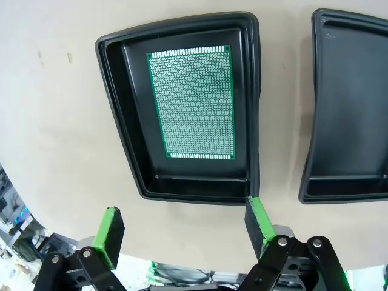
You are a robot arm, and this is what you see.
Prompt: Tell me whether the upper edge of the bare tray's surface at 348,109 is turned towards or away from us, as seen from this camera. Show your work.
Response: Normal (right, down, forward): [-0.21, 0.51, -0.83]
Result: towards

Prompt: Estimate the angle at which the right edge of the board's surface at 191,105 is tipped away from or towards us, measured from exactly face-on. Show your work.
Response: Normal (right, down, forward): [-0.21, 0.51, -0.83]
Result: 14 deg towards

